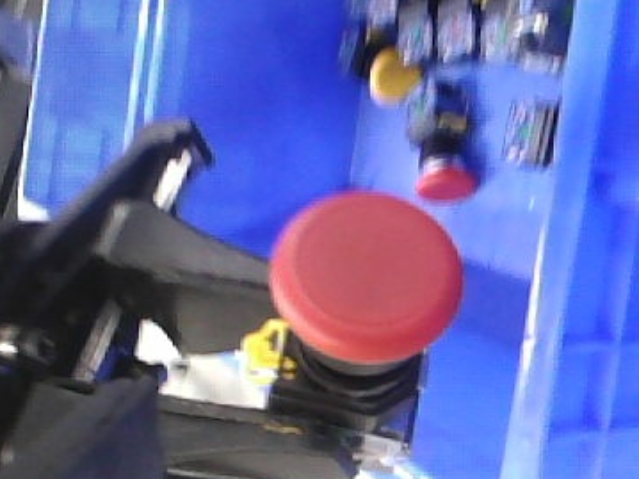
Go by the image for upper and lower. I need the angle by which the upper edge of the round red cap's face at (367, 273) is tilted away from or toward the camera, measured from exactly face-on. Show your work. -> Normal (right, down, forward): (-0.01, -0.52, -0.85)
Result: away by 29°
